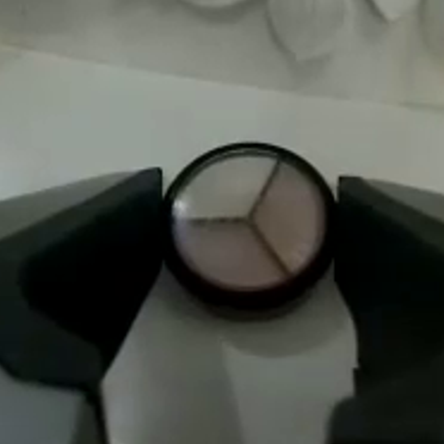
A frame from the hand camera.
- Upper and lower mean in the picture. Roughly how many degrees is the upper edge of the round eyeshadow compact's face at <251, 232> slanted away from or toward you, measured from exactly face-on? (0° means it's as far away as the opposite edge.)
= 4 deg toward me
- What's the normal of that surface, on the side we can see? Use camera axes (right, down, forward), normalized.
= x=-0.14, y=0.04, z=-0.99
